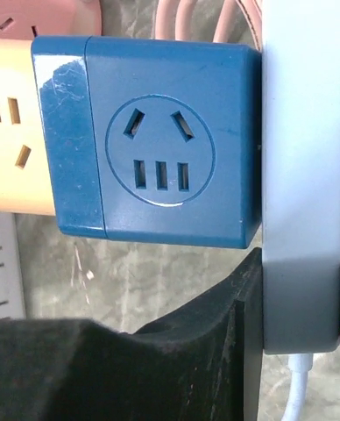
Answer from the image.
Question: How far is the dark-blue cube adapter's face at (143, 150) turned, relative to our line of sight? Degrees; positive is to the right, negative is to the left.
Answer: -27

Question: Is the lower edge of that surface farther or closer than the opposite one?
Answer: farther

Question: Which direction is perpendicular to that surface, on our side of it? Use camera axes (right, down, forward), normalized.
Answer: (-0.40, 0.29, -0.87)

